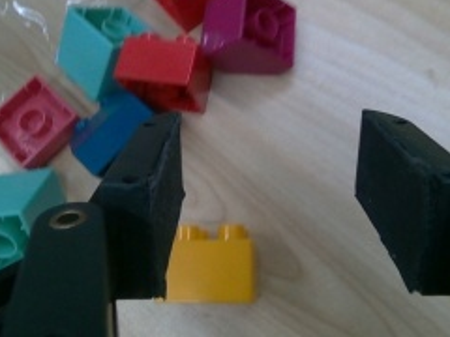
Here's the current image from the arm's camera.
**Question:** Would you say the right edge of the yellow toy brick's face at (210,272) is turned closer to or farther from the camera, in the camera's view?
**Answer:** Closer to the camera

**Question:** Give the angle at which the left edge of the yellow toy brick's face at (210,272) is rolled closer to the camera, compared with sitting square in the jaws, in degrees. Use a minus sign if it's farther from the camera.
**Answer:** -6

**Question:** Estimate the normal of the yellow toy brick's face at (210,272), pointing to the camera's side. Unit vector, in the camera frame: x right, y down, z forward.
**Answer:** (-0.13, -0.09, -0.99)

